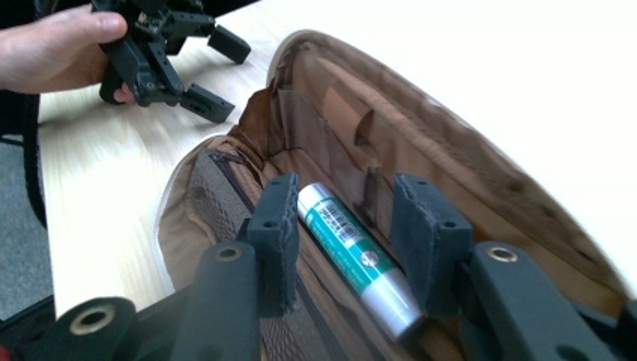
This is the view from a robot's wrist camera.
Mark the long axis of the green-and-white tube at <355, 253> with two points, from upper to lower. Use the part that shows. <305, 187> and <410, 327>
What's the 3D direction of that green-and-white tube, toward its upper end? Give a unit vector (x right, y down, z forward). [-0.51, -0.64, 0.58]
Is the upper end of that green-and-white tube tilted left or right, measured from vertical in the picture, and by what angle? left by 37 deg
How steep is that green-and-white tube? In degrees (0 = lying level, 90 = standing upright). 0 deg
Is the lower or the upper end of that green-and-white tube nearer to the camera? lower
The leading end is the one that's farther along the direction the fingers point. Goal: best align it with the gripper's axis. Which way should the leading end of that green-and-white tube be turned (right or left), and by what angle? turn it right by 34 deg
